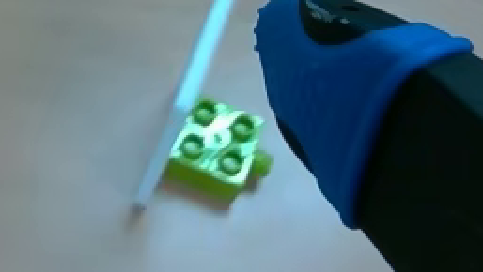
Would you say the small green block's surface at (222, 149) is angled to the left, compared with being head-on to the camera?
No.

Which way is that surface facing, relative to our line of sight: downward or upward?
Upward.

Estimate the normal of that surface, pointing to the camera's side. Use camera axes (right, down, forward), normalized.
x=0.20, y=-0.42, z=-0.89

